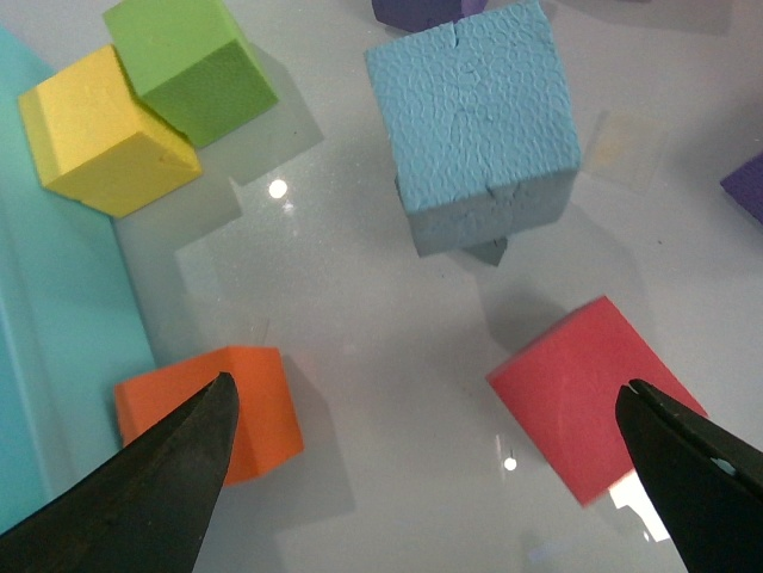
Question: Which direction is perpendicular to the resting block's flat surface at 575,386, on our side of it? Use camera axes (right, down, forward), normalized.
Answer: (-0.18, -0.18, -0.97)

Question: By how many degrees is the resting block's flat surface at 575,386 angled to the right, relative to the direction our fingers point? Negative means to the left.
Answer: -15

